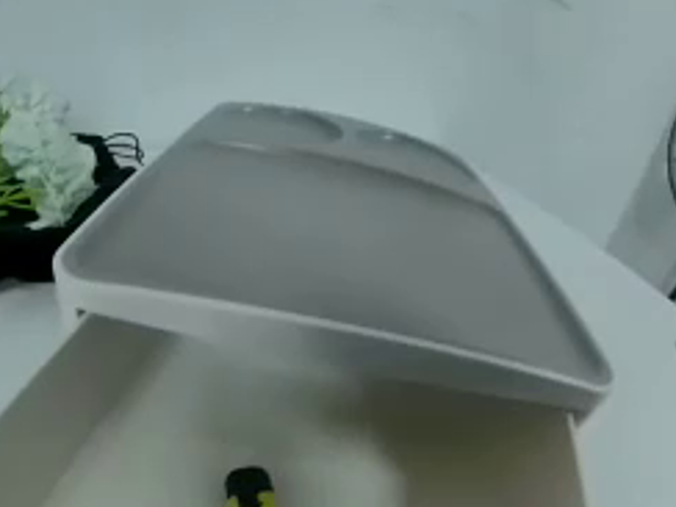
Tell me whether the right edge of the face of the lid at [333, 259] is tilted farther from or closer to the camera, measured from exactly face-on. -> farther
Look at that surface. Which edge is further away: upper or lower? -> upper
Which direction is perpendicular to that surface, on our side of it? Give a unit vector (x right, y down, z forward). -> x=0.26, y=-0.82, z=-0.50
